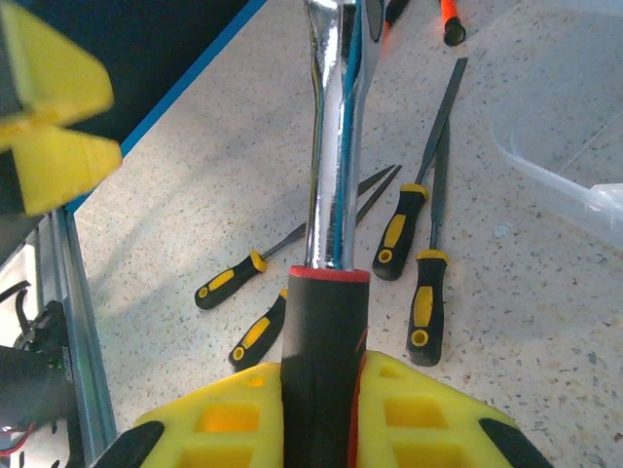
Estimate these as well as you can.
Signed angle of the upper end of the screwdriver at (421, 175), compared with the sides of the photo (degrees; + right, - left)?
20
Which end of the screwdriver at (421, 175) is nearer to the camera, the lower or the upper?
lower
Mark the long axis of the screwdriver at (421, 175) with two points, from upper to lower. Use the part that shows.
(464, 57) and (382, 279)
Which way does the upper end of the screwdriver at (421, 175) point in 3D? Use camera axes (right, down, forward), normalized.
[0.40, -0.83, 0.38]
